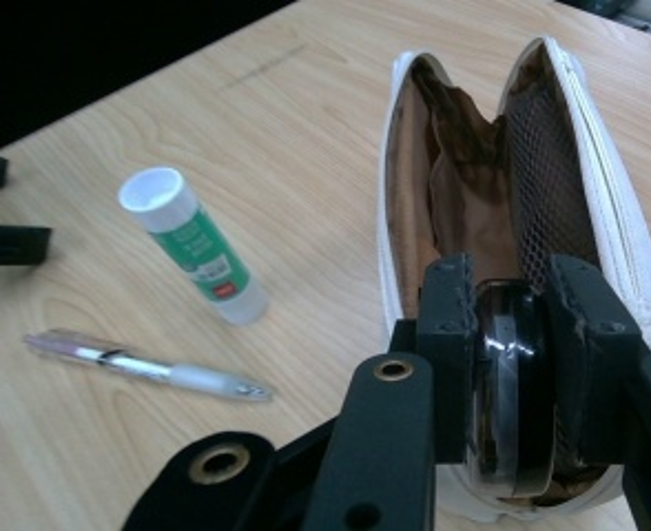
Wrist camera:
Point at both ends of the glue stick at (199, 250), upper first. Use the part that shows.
(138, 173) and (254, 320)
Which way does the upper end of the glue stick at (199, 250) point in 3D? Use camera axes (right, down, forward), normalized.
[-0.28, -0.60, -0.75]
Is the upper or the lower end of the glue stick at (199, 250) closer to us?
Upper.
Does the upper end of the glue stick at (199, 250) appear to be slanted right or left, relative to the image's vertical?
Left.
